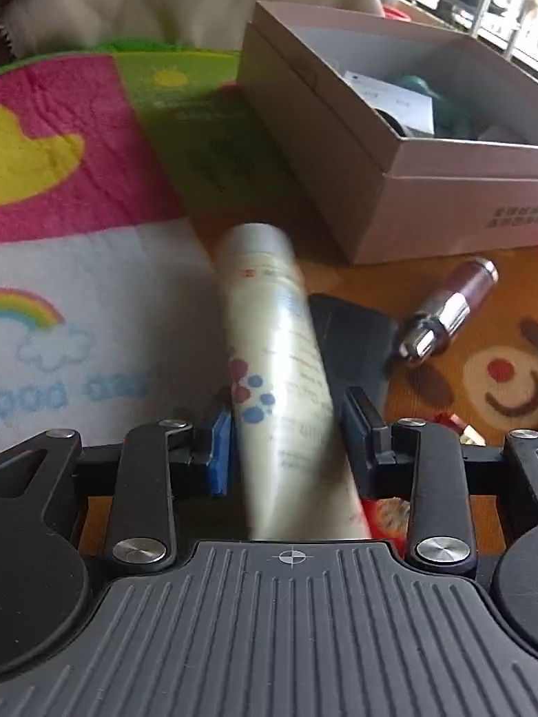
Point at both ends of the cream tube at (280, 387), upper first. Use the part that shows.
(251, 223) and (311, 549)
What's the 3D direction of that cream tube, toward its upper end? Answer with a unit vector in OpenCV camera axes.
[-0.13, -0.77, 0.62]
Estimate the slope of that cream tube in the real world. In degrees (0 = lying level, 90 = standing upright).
2 deg
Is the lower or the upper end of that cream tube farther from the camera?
the upper end
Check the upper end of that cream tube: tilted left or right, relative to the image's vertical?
left
